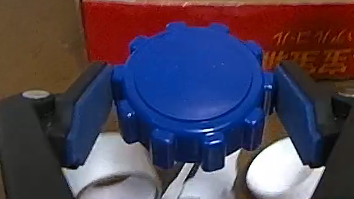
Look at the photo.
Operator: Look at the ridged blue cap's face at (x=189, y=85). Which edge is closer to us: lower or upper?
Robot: lower
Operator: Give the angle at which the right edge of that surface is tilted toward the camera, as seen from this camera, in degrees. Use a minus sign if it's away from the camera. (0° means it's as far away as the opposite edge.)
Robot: 1
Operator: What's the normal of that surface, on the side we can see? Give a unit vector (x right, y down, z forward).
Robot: (-0.03, -0.64, -0.77)
